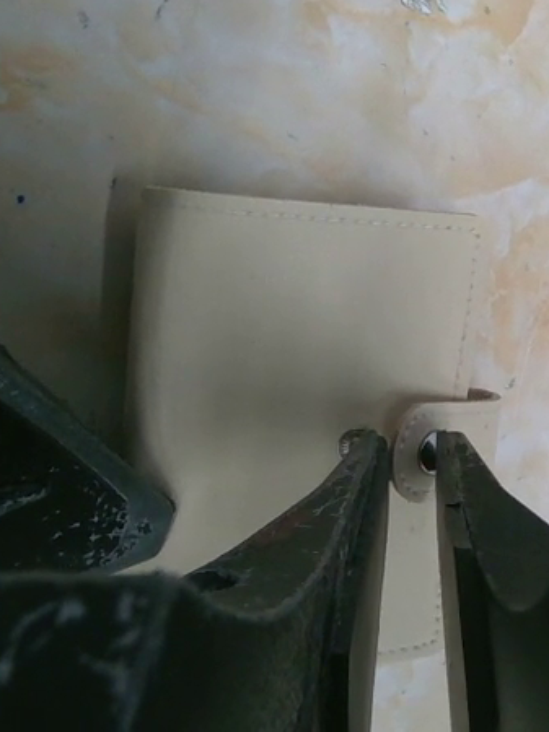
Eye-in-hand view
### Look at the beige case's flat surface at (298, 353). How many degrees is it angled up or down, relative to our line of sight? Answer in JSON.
{"direction": "down", "degrees": 19}

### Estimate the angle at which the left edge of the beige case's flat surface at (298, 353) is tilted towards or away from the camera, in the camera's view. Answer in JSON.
{"direction": "towards", "degrees": 14}

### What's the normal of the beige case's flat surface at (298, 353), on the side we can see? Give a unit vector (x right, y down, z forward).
[0.20, 0.33, -0.92]

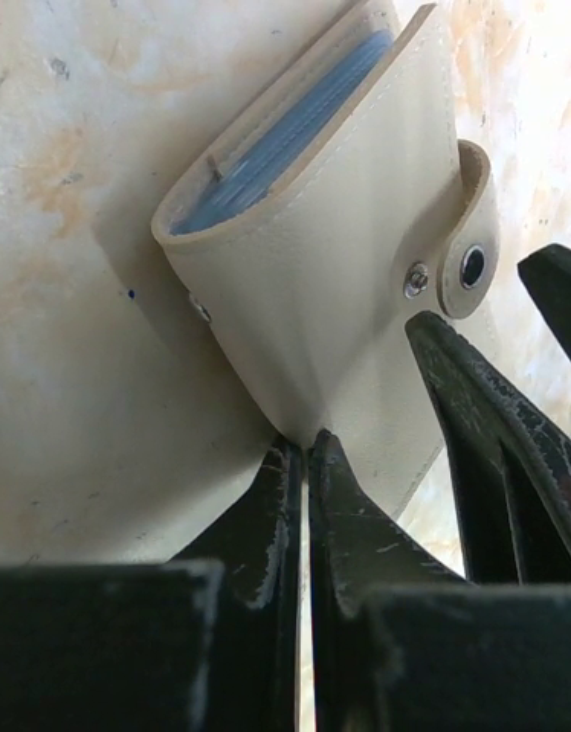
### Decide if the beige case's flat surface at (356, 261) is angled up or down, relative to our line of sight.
down

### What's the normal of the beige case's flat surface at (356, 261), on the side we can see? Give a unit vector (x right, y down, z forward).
[0.76, 0.32, -0.56]

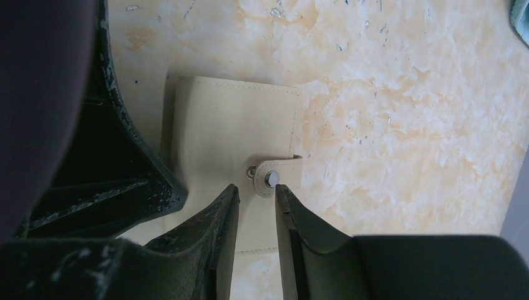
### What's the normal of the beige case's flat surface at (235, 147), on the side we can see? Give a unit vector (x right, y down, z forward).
[0.38, 0.20, -0.91]

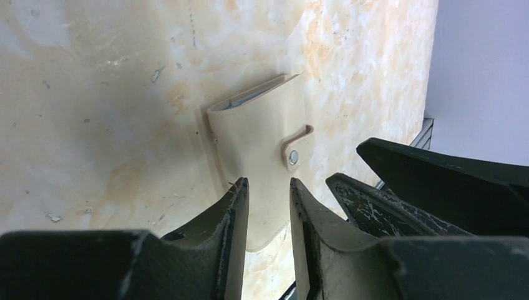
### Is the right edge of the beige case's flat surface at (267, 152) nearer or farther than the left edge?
farther

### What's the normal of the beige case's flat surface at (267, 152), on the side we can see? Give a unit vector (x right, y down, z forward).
[0.72, 0.24, -0.65]

